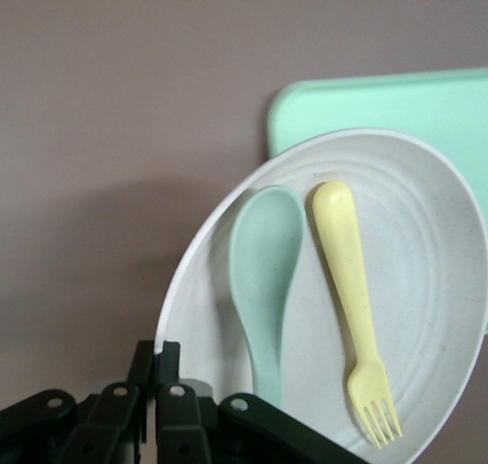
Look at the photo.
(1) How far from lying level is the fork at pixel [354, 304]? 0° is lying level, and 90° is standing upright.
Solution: 3 deg
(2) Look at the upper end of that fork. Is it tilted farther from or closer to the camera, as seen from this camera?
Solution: Closer
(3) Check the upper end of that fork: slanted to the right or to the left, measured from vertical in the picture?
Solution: Left
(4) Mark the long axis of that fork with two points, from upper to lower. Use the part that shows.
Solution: [327, 182] and [385, 448]
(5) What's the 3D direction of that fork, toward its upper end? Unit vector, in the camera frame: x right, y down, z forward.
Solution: x=-0.27, y=-0.92, z=-0.30
